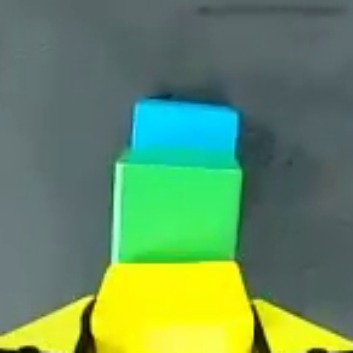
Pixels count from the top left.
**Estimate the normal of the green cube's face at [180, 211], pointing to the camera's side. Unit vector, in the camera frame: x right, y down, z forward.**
[-0.02, 0.20, -0.98]

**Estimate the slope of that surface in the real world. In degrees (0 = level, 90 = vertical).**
1 degree

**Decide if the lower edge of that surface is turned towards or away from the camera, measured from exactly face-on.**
away from the camera

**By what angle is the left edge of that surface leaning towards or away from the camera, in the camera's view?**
1 degree away from the camera

